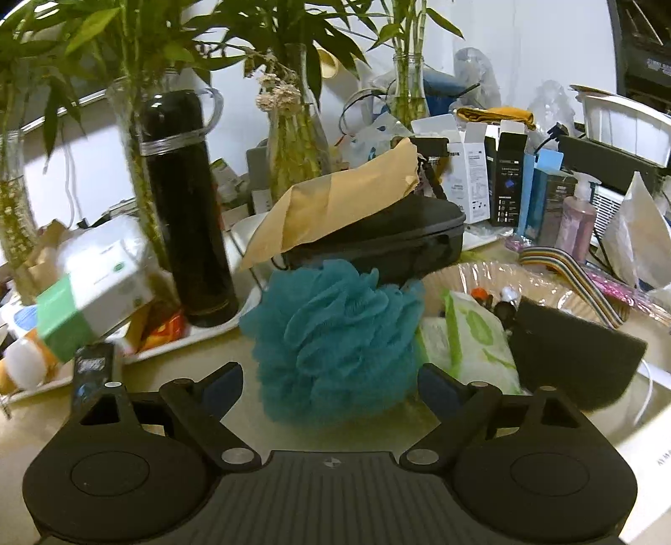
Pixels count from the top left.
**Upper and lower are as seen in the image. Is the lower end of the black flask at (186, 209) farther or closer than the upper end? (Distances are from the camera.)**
Farther.

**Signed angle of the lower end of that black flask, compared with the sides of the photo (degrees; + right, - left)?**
12

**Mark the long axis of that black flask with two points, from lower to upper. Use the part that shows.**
(216, 325) and (168, 92)

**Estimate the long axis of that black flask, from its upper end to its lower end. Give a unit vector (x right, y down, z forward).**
x=0.02, y=0.86, z=0.50

